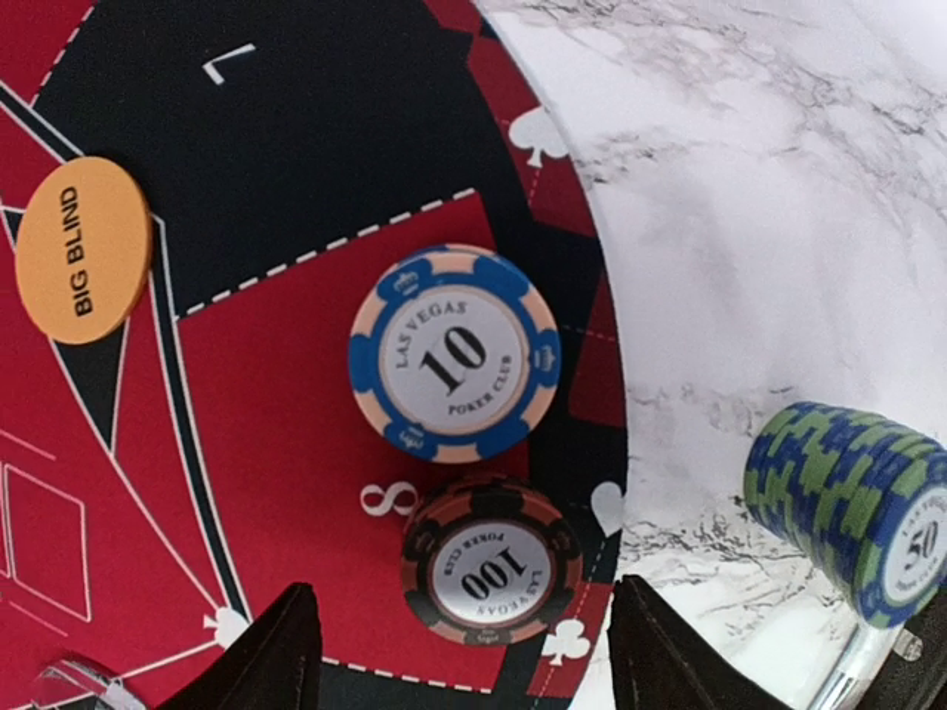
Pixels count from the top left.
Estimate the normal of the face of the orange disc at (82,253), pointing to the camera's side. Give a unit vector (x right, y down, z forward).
[0.04, 0.11, -0.99]
